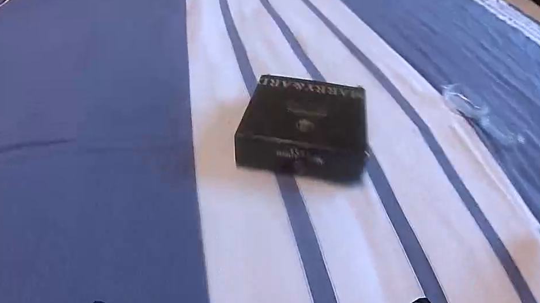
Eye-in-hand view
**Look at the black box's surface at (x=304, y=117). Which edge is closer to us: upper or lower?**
Lower.

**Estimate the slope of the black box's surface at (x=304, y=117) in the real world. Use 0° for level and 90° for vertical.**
5 degrees.

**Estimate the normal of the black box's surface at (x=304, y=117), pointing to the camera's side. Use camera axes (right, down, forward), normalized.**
[0.02, -0.80, -0.60]

